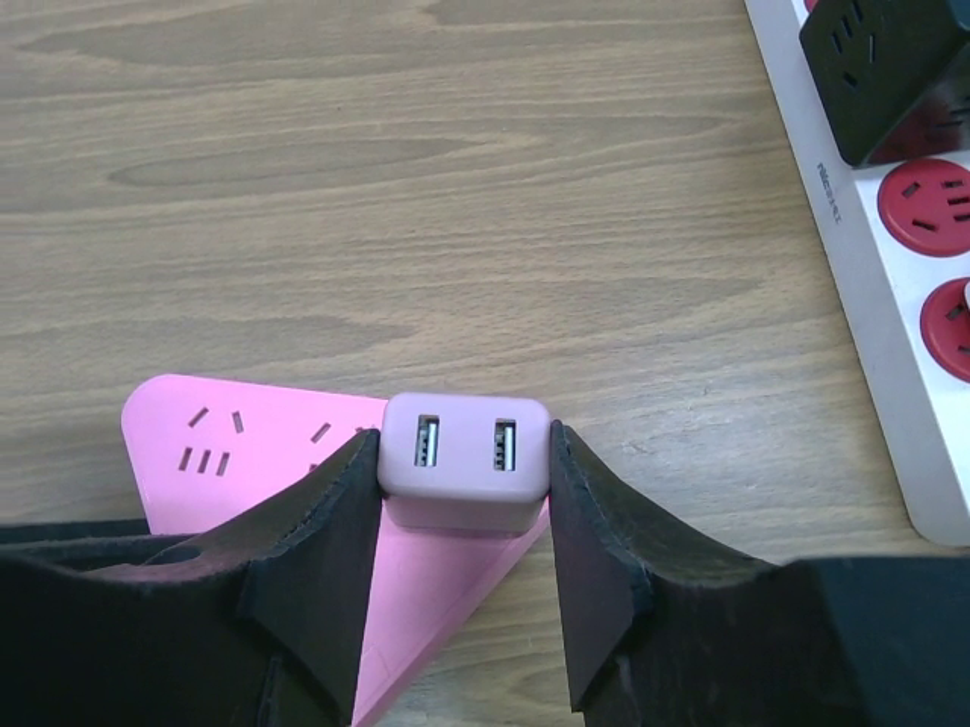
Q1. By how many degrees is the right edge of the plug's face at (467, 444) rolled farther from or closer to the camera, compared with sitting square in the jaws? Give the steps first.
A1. Normal (right, down, forward): (0.03, -0.34, -0.94)
Line between the fingertips: (1.00, -0.01, -0.01)
Result: Farther from the camera by 2 degrees

